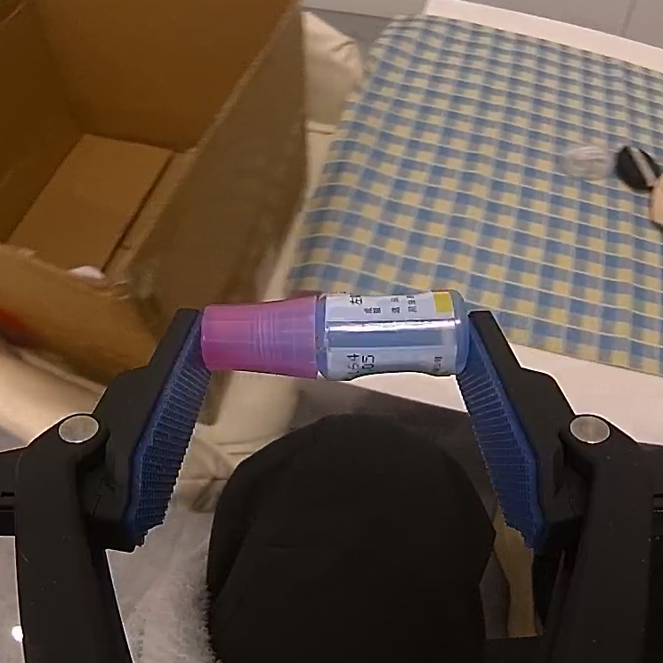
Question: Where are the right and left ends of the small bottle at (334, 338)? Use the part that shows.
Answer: (467, 333) and (201, 336)

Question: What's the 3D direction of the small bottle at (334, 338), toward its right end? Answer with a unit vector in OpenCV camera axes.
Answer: (0.99, -0.01, -0.12)

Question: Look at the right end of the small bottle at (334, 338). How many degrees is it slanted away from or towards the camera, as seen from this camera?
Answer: towards by 7 degrees

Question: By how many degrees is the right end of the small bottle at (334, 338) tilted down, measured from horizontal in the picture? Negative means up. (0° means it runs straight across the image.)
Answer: -1

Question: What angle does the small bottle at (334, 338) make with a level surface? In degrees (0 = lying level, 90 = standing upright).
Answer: 5 degrees

